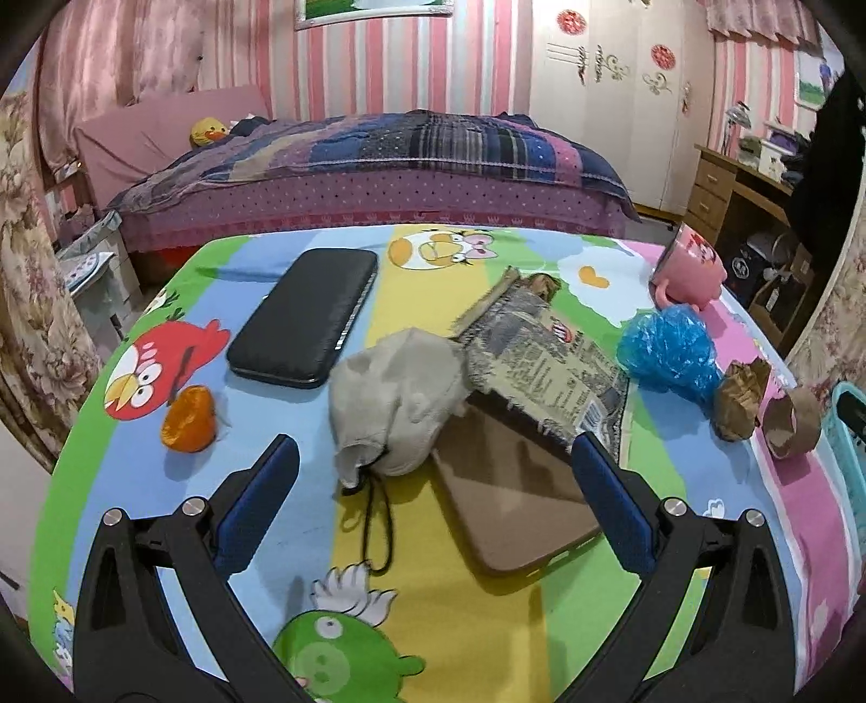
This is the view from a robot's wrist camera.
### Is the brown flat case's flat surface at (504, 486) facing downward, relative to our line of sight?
nope

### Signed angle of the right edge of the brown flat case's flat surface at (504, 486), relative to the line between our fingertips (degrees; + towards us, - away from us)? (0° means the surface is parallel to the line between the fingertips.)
0

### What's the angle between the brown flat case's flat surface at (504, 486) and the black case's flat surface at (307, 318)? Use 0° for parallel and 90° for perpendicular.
5 degrees

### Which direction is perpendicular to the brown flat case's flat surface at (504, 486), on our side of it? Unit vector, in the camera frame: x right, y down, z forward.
x=0.02, y=-0.75, z=-0.66

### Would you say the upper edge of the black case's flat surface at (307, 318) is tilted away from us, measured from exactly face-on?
yep

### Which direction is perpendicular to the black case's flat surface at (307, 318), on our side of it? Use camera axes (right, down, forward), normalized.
x=0.05, y=-0.68, z=-0.73

